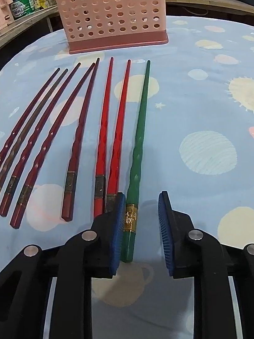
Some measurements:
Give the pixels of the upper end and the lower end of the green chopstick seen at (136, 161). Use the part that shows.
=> (148, 60) and (126, 262)
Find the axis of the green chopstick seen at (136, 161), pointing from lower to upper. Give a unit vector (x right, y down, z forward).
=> (0.12, -0.85, 0.51)
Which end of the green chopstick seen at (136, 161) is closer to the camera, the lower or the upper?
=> The lower end.
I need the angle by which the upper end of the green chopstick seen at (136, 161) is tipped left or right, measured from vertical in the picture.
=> 6° right.
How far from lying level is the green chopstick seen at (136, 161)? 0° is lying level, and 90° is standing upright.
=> 0°.
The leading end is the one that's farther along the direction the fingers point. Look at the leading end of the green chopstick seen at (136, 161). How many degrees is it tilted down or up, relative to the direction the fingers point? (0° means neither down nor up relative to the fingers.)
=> 39° up.
